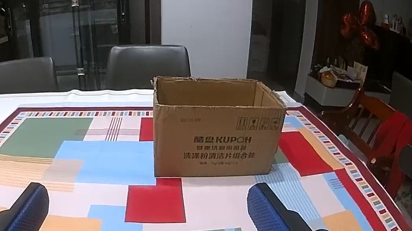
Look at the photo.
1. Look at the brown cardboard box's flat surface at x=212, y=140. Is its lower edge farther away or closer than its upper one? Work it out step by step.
Normal (right, down, forward): (0.15, 0.46, -0.87)
Result: farther away
